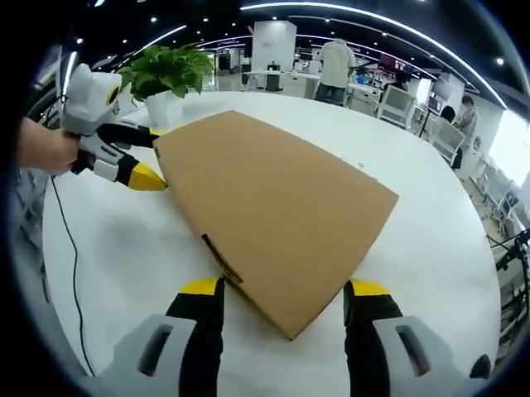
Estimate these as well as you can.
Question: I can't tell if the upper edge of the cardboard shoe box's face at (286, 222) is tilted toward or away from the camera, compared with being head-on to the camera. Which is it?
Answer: Away from the camera.

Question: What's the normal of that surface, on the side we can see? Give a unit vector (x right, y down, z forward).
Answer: x=-0.04, y=-0.65, z=-0.76

